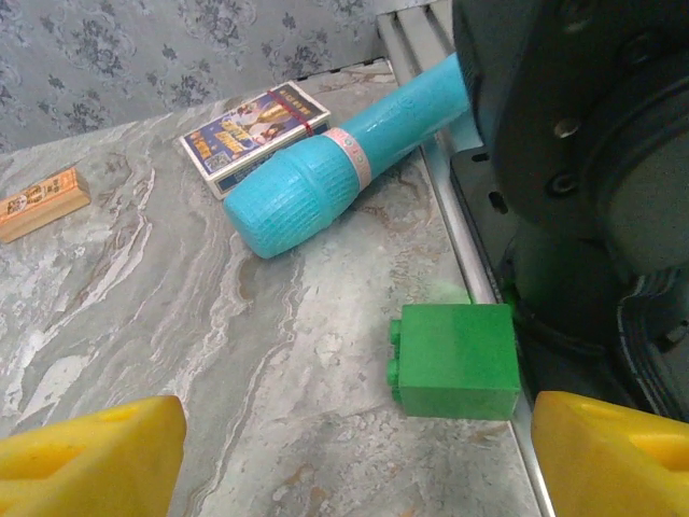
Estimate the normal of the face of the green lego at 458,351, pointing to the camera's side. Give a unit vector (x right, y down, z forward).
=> [-0.17, -0.60, -0.78]
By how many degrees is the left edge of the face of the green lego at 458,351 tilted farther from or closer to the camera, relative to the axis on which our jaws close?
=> 8° farther from the camera
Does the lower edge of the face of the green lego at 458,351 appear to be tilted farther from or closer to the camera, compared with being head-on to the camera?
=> Closer to the camera
